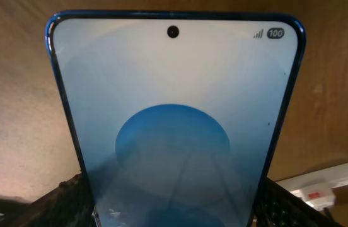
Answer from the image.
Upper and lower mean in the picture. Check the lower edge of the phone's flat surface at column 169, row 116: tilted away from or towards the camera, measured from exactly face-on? away from the camera
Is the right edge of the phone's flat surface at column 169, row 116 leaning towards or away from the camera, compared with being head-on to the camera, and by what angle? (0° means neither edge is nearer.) 4° towards the camera
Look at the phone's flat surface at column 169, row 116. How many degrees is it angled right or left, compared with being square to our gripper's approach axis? 1° left
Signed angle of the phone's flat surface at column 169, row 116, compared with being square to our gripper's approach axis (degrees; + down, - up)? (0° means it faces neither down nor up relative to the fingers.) 1
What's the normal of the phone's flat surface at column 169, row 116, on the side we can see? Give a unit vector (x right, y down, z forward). (-0.04, 0.45, -0.89)
